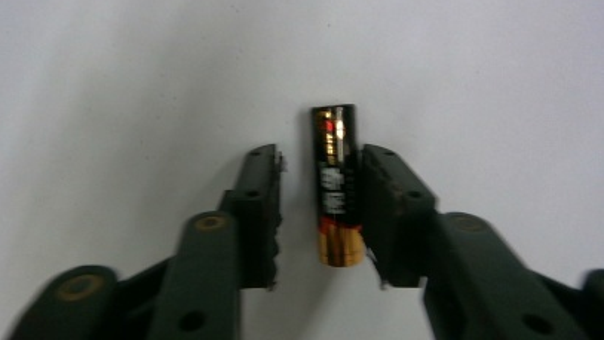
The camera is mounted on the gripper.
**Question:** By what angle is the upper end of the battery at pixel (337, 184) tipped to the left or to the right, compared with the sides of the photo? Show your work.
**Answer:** Ends: upper (335, 105); lower (338, 266)
Result: To the left by 1 degree.

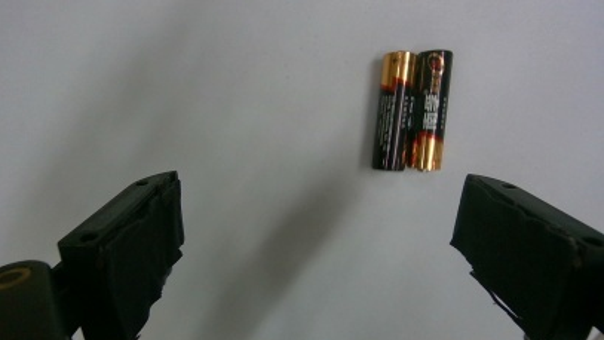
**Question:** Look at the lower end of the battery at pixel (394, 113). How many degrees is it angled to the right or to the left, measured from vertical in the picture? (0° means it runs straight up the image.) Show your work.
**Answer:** Ends: lower (388, 170); upper (400, 51)
Result: To the left by 6 degrees.

